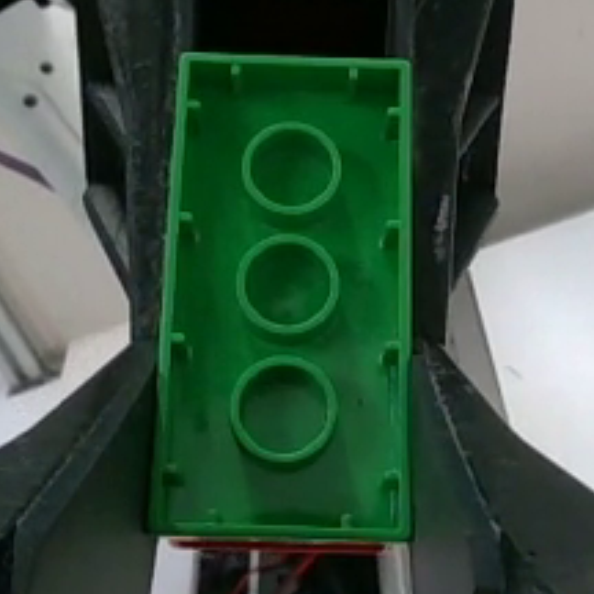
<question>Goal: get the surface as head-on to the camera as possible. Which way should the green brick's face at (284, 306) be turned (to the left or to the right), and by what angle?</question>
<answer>turn it 1 degree left</answer>
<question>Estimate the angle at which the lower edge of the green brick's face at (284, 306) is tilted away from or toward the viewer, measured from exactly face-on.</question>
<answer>15 degrees toward</answer>
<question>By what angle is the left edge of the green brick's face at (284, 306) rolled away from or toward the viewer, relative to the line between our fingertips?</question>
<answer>3 degrees toward</answer>
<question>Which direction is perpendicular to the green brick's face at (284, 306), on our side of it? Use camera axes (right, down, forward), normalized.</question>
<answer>[0.02, -0.27, -0.96]</answer>
